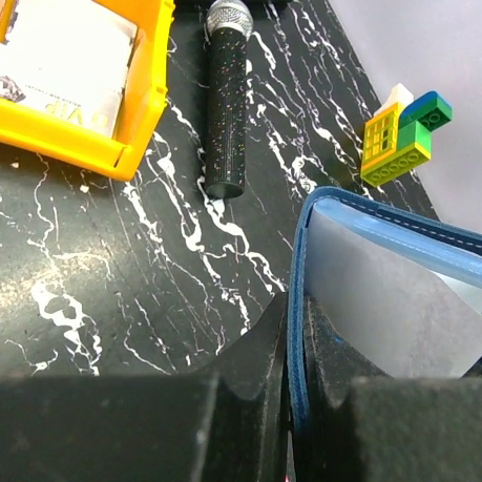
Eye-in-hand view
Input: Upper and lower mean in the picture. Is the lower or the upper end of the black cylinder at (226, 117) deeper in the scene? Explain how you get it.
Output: Ends: lower (224, 198); upper (228, 28)
Axis, upper to lower (right, down, forward): x=-0.01, y=0.95, z=-0.30
Result: upper
